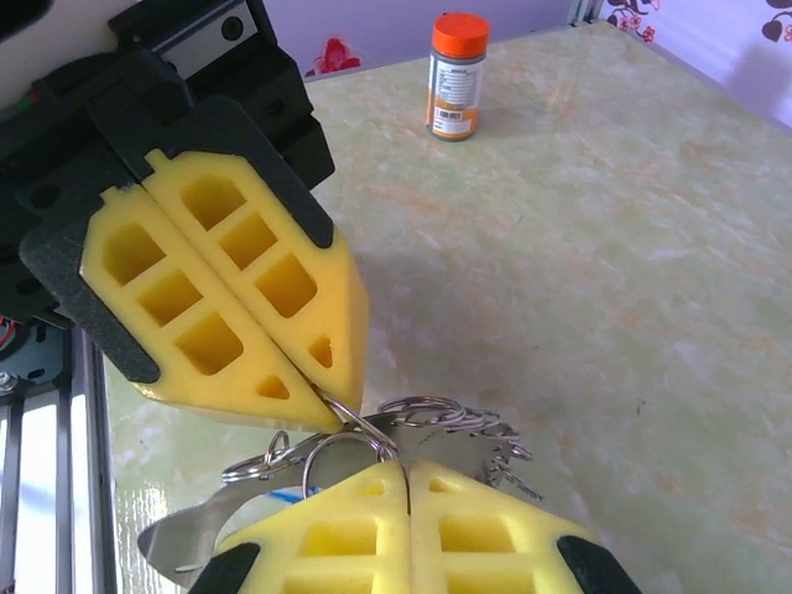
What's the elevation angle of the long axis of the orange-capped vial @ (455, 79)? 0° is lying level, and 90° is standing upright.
89 deg.
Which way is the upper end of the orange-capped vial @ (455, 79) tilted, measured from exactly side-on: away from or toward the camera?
Toward.
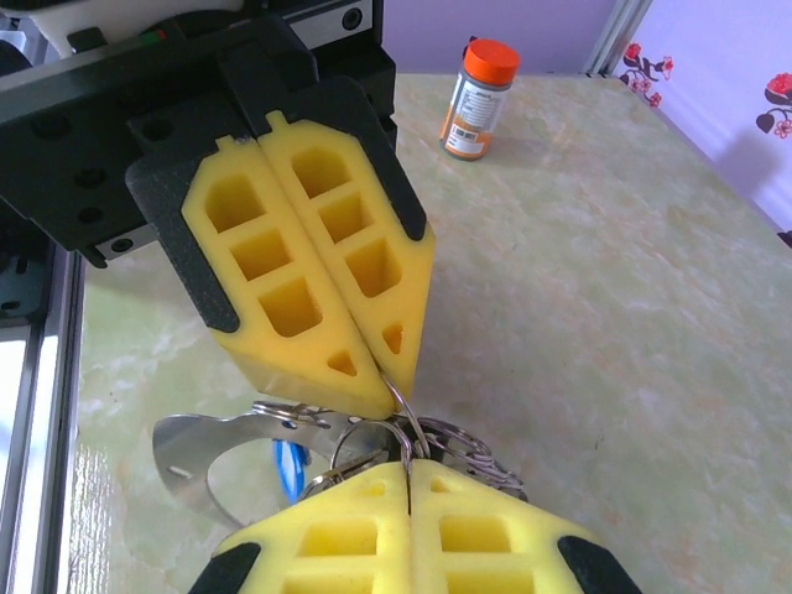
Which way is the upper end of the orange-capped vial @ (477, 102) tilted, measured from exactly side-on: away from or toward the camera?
Toward.
